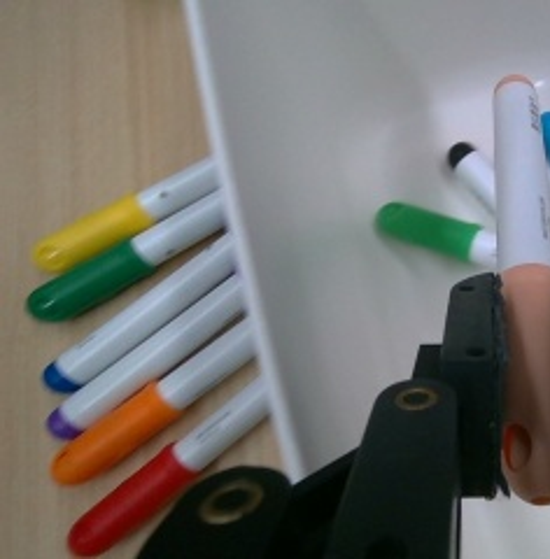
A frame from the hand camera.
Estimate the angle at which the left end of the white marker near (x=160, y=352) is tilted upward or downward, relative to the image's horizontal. downward by 36°
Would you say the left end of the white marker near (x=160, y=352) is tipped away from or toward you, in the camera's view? away from me
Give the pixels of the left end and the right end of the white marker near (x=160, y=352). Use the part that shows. (x=51, y=432) and (x=248, y=288)
